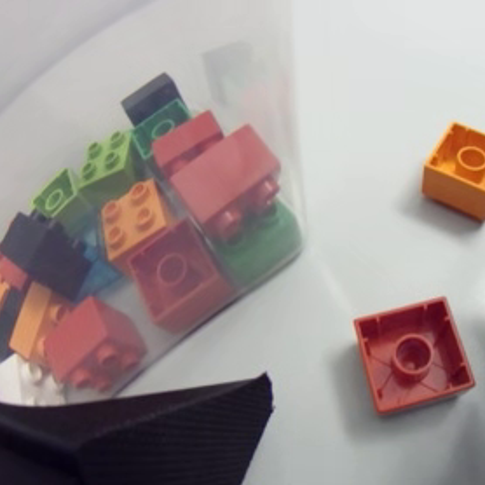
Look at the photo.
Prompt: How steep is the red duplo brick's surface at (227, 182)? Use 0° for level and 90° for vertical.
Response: 85 degrees

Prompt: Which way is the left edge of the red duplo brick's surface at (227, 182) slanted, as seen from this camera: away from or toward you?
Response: toward

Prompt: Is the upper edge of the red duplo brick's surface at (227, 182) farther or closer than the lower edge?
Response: closer

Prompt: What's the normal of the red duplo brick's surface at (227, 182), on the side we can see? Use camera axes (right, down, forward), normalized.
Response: [0.53, 0.66, -0.53]

